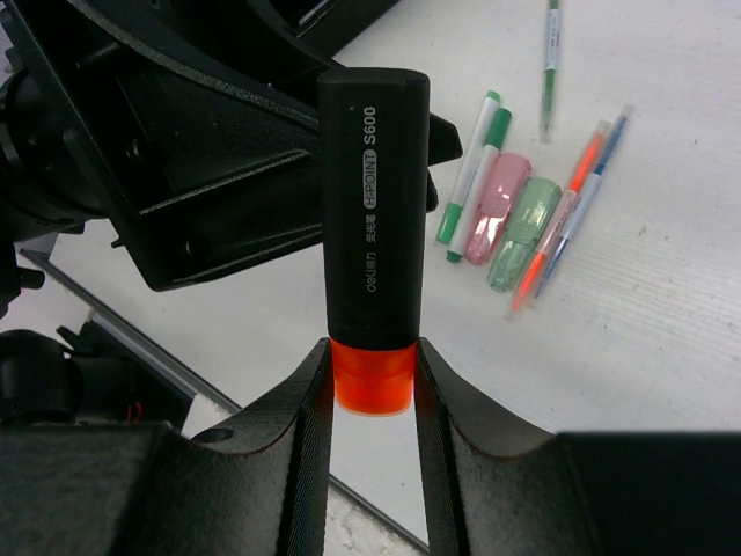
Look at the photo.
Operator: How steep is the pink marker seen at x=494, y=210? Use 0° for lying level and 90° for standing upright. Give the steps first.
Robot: Ends: upper x=515, y=154; lower x=473, y=263
Axis, lower to upper (right, down, forward): (0.35, -0.93, -0.08)
Up: (-0.45, -0.15, -0.88)
Result: 3 degrees
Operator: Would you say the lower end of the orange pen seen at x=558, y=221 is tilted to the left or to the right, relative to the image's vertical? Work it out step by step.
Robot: Ends: lower x=514, y=311; upper x=606, y=122
Result: to the left
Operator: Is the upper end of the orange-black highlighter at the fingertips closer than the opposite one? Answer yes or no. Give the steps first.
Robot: Ends: upper x=374, y=68; lower x=374, y=415
Axis, lower to upper (right, down, forward): (0.00, -0.91, -0.42)
Result: yes
